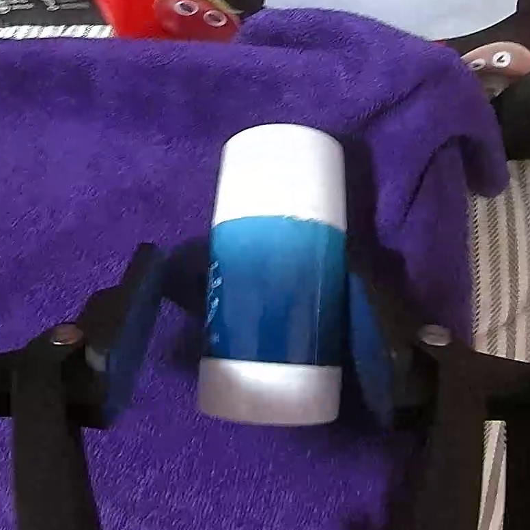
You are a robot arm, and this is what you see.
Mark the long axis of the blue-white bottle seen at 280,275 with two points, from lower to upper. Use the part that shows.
271,424 and 287,124

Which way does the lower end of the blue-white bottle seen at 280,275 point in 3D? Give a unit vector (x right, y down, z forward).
x=-0.06, y=0.99, z=-0.15

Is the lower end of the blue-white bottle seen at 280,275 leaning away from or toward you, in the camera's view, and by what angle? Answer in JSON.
{"direction": "toward", "degrees": 8}

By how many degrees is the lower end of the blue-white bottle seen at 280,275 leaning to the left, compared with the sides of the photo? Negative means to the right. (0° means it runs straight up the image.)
3

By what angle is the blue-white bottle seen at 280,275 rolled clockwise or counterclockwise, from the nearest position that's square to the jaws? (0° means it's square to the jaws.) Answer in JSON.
{"direction": "CW", "degrees": 5}

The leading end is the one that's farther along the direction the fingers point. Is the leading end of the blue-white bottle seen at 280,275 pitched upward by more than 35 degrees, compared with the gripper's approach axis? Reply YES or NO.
YES

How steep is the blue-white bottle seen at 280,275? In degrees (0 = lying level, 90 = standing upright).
3 degrees.

